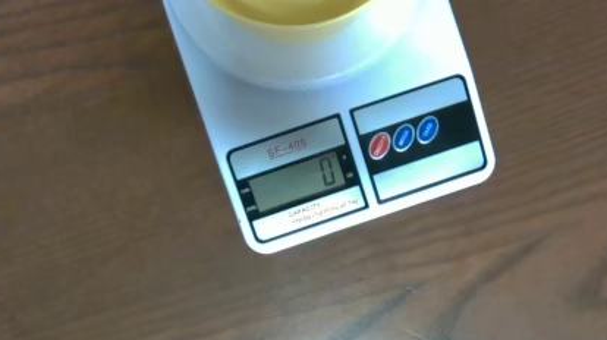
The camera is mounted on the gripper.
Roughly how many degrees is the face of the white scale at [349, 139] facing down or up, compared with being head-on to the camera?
Up by 7 degrees.
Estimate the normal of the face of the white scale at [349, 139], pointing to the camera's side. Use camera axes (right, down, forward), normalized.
(0.02, -0.07, -1.00)
